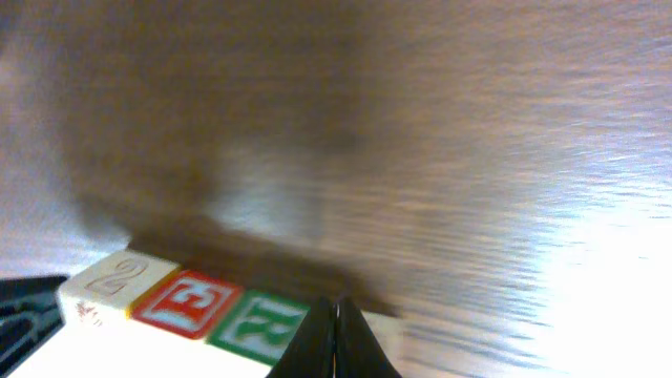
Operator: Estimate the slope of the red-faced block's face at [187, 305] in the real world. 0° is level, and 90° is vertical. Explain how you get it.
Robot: Normal (right, down, forward): x=0.11, y=-0.91, z=-0.40
Up: x=-0.29, y=0.34, z=-0.89
Result: 89°
